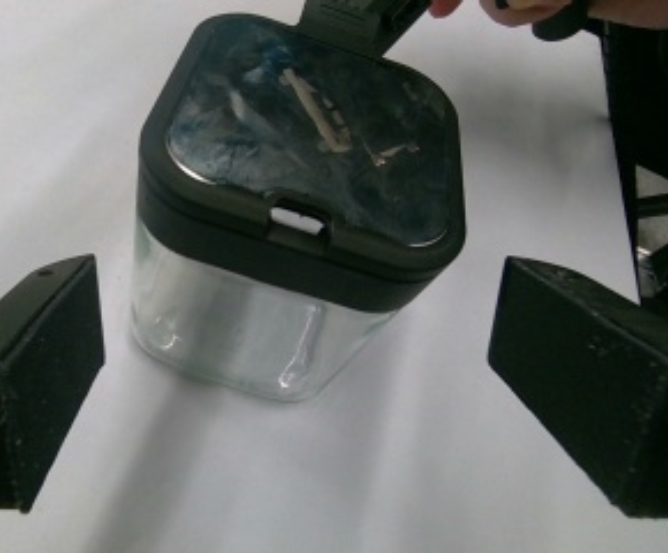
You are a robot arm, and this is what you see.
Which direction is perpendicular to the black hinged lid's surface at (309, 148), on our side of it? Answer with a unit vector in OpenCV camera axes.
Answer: [0.33, -0.52, -0.78]
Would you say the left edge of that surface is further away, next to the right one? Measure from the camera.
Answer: No
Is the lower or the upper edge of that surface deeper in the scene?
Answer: Upper
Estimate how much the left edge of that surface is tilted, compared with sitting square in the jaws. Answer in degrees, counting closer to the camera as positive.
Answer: 11
